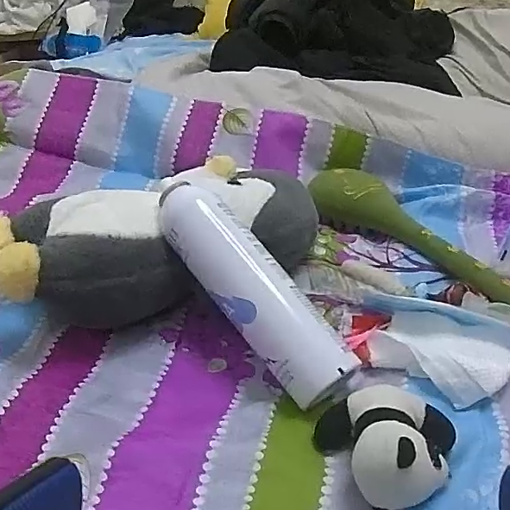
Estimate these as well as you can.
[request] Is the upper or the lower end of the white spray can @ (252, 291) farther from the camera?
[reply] Upper.
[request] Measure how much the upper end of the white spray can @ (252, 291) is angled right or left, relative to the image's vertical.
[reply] 37° left.
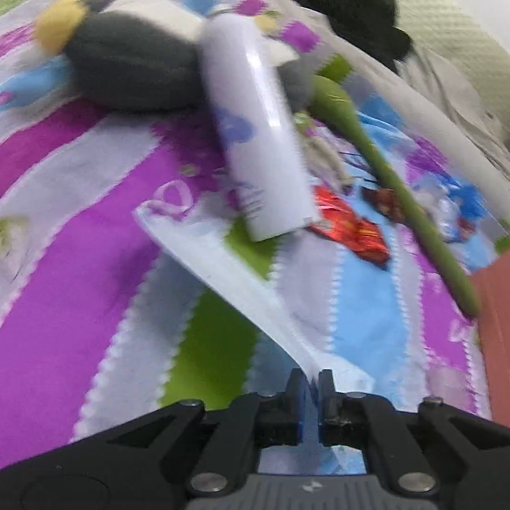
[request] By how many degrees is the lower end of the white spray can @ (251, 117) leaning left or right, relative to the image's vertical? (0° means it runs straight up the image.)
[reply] 17° right.
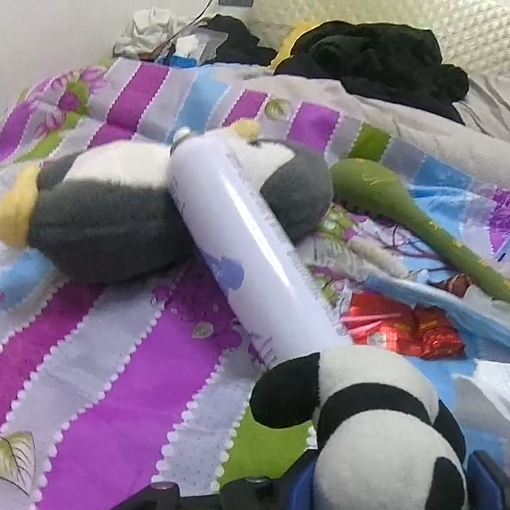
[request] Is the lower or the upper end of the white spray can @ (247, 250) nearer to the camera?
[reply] Lower.
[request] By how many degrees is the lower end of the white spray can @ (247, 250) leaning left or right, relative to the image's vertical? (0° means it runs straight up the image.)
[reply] 29° right.
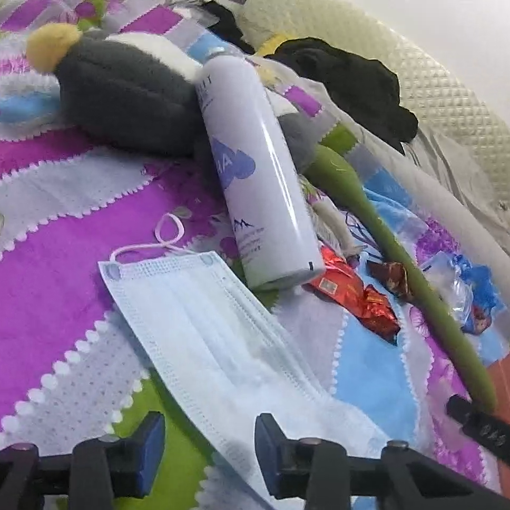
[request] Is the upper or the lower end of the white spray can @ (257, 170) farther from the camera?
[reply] Upper.
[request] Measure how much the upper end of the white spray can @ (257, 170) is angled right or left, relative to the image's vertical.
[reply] 15° left.
